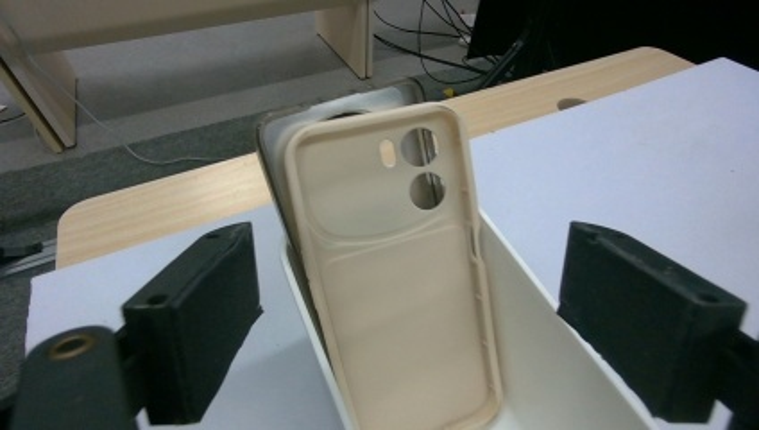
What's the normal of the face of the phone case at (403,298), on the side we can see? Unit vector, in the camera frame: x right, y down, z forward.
[0.28, 0.14, -0.95]
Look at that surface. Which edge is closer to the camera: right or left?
Left.
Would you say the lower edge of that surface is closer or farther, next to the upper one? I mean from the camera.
Farther.
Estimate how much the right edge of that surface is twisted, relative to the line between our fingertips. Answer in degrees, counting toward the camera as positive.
-16
